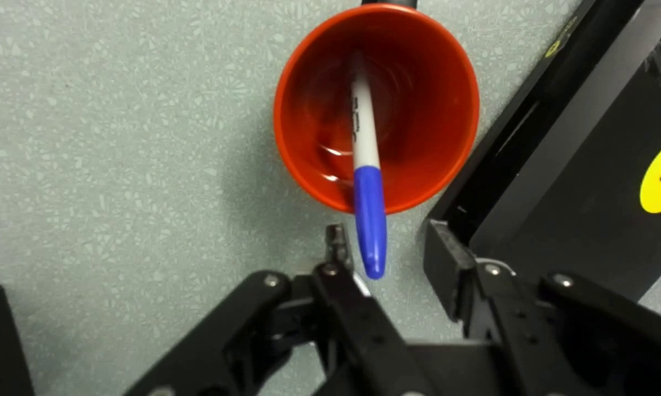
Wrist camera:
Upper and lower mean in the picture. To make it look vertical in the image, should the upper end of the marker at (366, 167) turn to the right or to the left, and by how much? turn it 5° right
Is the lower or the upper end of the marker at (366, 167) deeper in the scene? upper
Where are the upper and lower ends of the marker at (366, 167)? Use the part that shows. (357, 51) and (376, 279)
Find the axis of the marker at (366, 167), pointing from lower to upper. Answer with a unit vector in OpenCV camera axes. (-0.02, -0.86, 0.51)
